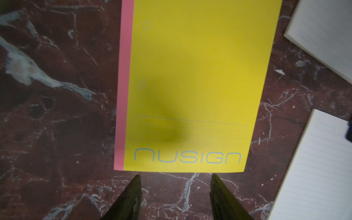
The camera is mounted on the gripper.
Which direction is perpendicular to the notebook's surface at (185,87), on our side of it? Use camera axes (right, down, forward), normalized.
x=0.17, y=0.17, z=-0.97
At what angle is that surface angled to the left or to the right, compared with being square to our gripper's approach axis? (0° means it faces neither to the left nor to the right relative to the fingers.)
10° to the right
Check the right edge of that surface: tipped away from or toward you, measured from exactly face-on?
away from me
